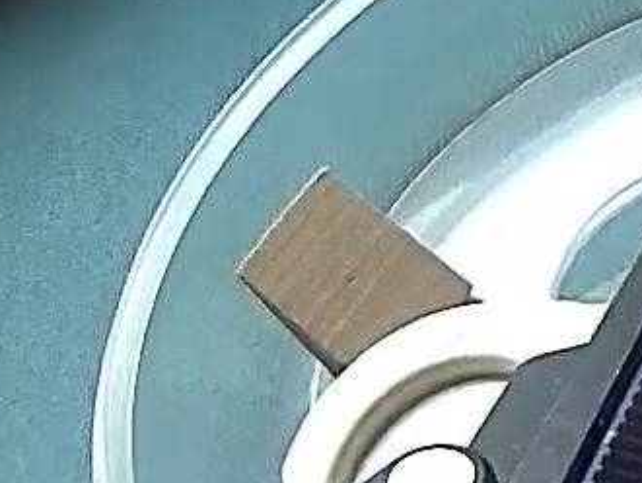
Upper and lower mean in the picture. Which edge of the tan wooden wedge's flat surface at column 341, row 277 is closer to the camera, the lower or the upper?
Lower.
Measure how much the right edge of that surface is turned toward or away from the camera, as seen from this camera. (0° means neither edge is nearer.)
6° toward.
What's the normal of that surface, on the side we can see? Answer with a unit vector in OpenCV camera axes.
[-0.11, -0.35, -0.93]
